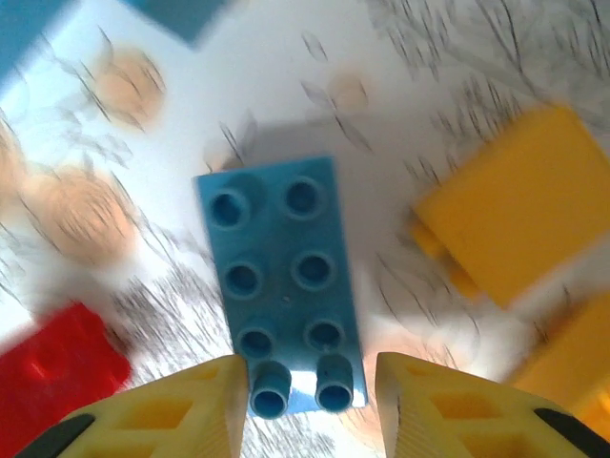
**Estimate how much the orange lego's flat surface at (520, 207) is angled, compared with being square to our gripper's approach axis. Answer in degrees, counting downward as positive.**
-12

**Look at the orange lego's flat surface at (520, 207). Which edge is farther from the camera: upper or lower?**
The lower edge.

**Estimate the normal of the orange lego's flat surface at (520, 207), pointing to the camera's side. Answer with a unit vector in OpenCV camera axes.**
[-0.08, 0.23, -0.97]

